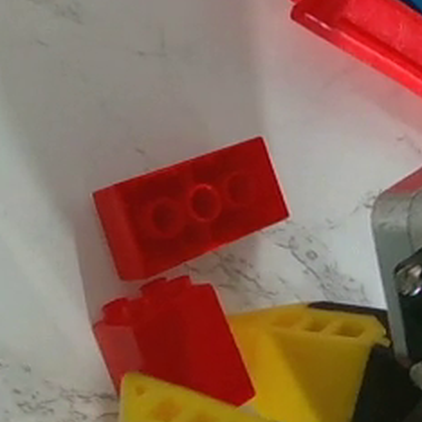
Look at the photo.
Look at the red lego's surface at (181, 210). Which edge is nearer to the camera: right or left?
left
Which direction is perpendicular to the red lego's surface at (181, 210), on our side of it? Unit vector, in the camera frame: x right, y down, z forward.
(0.54, -0.15, -0.83)
